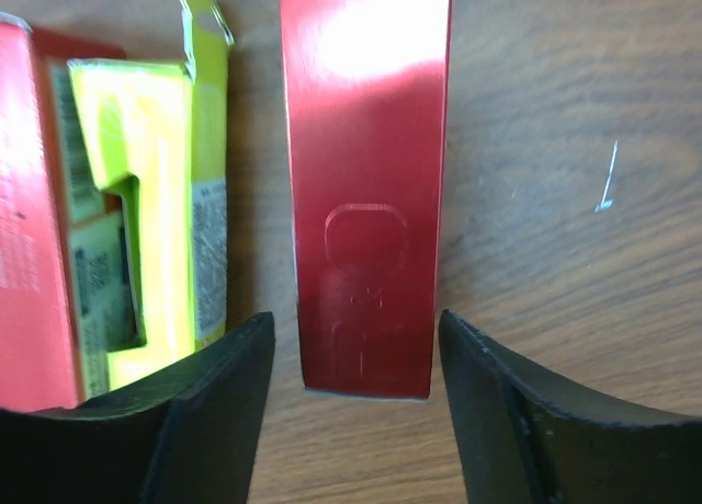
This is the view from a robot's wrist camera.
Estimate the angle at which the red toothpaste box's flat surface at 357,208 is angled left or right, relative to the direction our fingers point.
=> 7 degrees left
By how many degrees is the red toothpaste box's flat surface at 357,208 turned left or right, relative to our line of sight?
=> 7 degrees left
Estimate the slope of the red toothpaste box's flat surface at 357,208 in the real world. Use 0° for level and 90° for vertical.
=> 3 degrees
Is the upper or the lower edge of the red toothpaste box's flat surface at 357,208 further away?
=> Lower
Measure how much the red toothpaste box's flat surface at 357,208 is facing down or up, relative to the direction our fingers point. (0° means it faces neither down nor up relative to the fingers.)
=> 31 degrees up
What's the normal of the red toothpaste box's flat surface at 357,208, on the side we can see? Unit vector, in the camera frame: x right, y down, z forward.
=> [-0.13, 0.28, -0.95]
